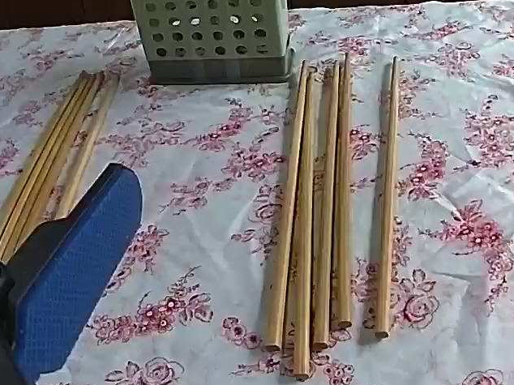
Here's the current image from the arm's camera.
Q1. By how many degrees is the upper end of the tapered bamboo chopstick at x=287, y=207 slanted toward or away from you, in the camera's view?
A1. 47 degrees away from me

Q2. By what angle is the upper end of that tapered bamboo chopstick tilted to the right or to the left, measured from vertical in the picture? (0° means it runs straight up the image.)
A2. 7 degrees to the right

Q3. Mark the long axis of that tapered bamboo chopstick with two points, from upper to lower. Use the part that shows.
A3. x=306, y=62 and x=270, y=351

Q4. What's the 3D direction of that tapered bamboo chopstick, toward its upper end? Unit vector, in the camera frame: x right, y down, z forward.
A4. (0.14, -0.71, 0.69)

